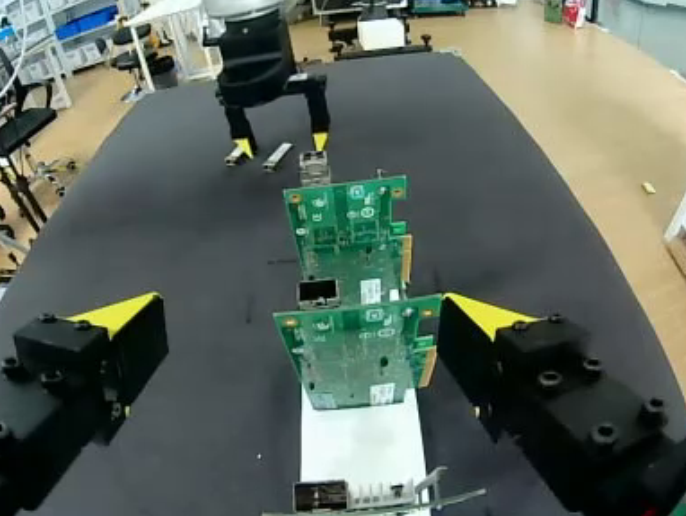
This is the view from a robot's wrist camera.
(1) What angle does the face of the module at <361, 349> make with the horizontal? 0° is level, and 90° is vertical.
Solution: 89°
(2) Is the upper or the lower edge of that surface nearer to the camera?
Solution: the upper edge
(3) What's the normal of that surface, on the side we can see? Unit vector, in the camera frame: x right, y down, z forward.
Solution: (0.07, 0.75, -0.66)
